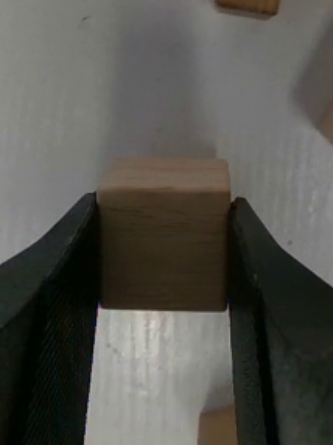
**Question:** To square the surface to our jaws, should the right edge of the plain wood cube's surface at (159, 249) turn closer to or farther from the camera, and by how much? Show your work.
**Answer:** Normal (right, down, forward): x=-0.10, y=0.28, z=-0.96
Line between the fingertips: x=1.00, y=0.01, z=-0.05
Result: Turn it farther from the camera by 3 degrees

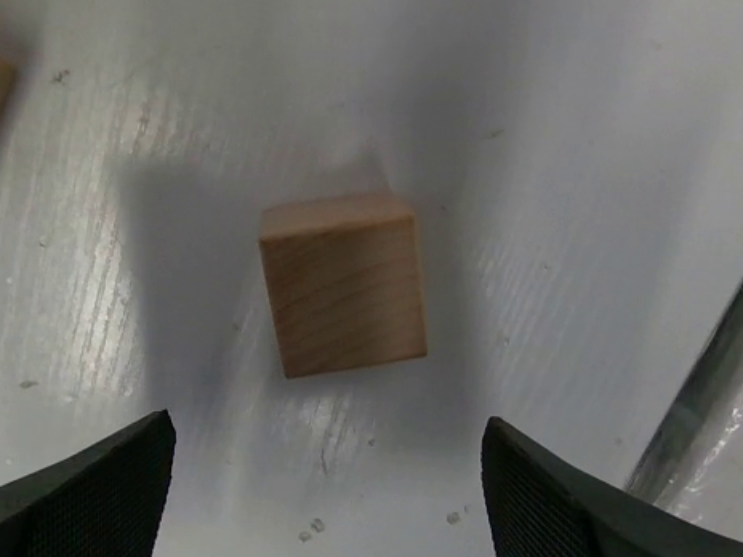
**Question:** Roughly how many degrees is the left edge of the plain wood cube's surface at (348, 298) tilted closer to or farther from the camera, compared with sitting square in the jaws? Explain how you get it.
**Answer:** Normal (right, down, forward): x=0.08, y=0.31, z=-0.95
Line between the fingertips: x=1.00, y=0.01, z=0.03
Result: Closer by 3 degrees

